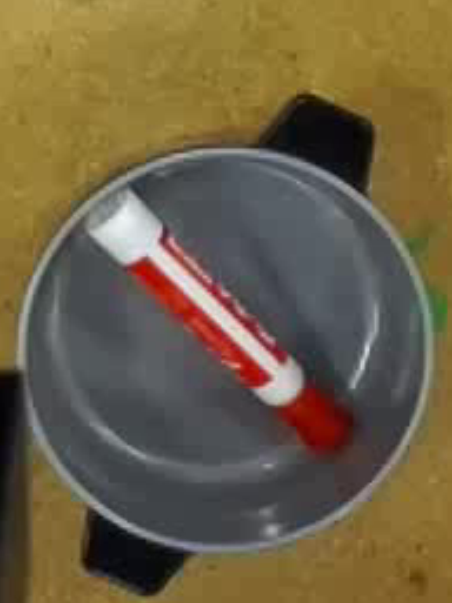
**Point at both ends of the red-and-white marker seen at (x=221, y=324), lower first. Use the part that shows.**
(x=342, y=445) and (x=102, y=204)

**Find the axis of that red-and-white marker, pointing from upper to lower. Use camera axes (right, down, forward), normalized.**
[0.64, 0.65, 0.41]

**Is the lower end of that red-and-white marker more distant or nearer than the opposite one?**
More distant

